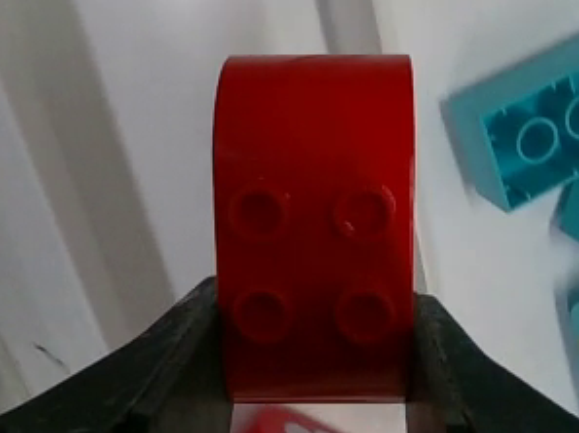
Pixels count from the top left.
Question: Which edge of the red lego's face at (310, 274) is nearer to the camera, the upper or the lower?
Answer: Upper.

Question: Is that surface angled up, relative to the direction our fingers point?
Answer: Yep.

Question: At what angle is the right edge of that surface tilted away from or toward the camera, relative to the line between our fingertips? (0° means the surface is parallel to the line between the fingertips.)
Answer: 0 degrees.

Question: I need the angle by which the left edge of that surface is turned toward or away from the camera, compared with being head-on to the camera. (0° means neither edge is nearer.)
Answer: 4 degrees away.

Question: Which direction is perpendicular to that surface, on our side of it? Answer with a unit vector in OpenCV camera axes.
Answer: x=-0.09, y=0.23, z=-0.97

